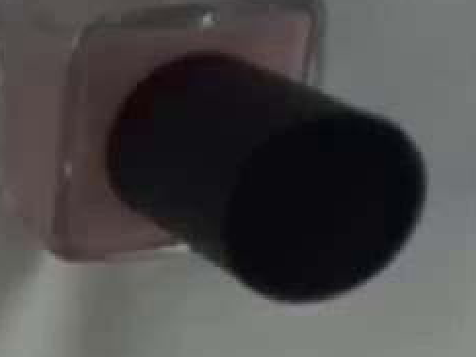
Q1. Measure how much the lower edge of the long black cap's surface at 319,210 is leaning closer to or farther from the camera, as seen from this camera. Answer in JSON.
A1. {"direction": "farther", "degrees": 12}

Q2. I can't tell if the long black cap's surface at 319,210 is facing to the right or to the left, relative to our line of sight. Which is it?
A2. right

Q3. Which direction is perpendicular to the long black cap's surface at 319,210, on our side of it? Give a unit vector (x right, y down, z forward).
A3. [0.30, 0.18, -0.94]

